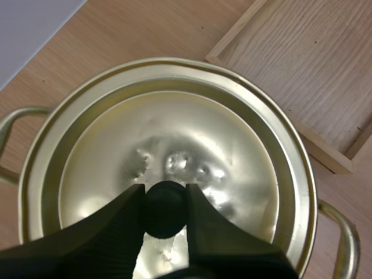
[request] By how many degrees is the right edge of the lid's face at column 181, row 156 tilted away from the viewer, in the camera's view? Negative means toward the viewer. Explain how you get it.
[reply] Normal (right, down, forward): [-0.02, -0.03, -1.00]
Result: -2
